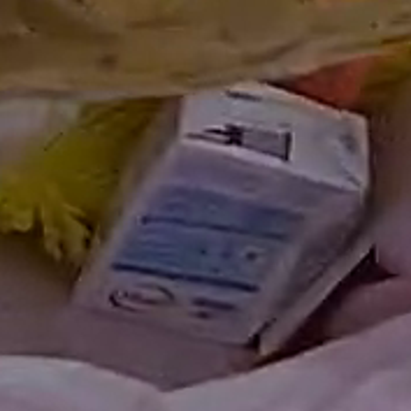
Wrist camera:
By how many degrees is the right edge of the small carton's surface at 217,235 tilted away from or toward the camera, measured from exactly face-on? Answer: 7 deg toward
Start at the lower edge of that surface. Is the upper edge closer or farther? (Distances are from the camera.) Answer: closer
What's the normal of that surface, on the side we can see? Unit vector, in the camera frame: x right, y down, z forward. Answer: (-0.08, 0.76, -0.64)
